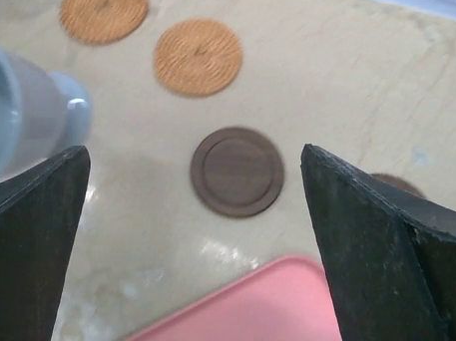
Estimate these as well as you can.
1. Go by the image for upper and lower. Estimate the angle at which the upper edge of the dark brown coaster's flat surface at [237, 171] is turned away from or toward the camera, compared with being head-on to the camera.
16 degrees away
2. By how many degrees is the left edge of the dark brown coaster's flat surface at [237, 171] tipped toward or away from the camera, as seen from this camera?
1 degree toward
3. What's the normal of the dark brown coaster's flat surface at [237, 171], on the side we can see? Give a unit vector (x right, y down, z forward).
(0.00, -0.27, -0.96)
